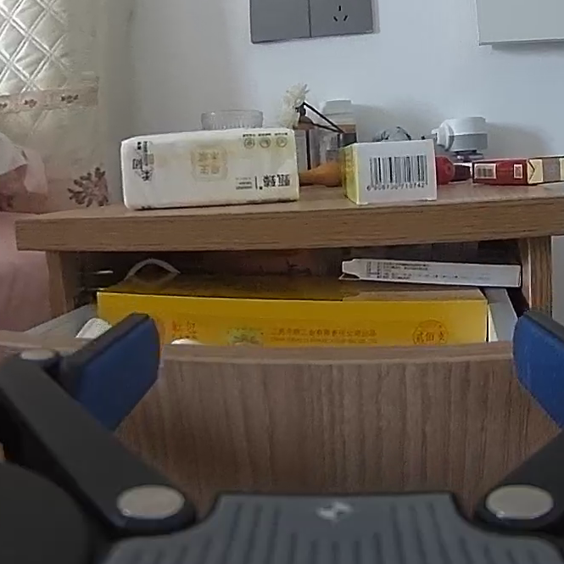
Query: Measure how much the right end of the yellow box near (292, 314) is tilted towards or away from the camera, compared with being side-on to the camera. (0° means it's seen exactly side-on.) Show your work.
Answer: Ends: right (488, 315); left (97, 303)
Axis, left to right (right, down, forward): x=0.98, y=0.02, z=-0.17
Result: 10° towards the camera
